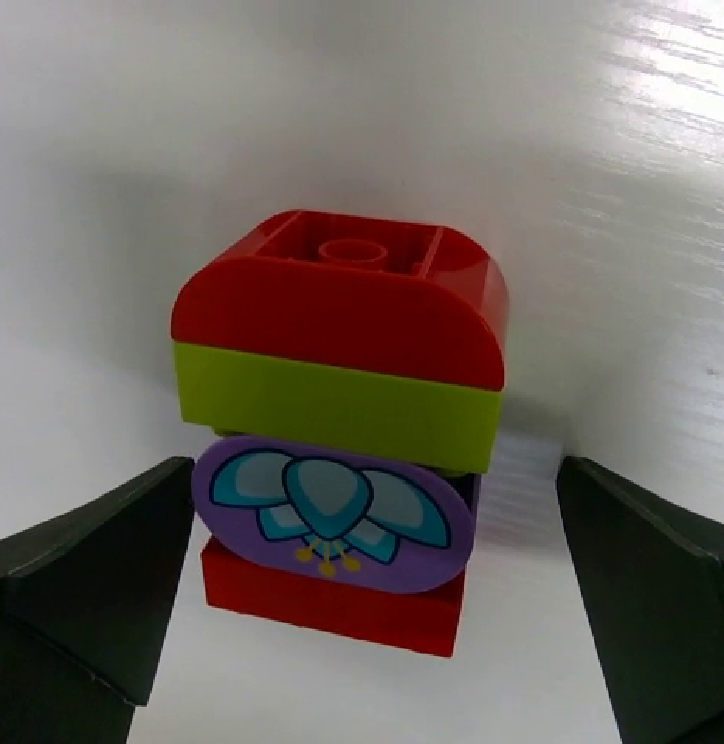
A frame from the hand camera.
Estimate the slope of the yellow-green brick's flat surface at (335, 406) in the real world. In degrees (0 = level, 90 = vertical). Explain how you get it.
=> Normal (right, down, forward): (-0.20, 0.48, -0.85)
Up: (-0.23, 0.48, -0.85)
Result: 1 degree
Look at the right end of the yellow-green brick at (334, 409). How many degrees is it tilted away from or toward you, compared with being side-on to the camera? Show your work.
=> Ends: right (494, 438); left (167, 378)
Axis, left to right (right, down, forward): (0.98, 0.17, -0.14)
Result: toward by 11 degrees
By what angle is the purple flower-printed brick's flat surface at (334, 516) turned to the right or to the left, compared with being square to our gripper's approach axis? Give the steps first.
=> Normal (right, down, forward): (-0.21, 0.47, -0.86)
Fingers: (0.02, -0.75, 0.67)
Result: left by 11 degrees
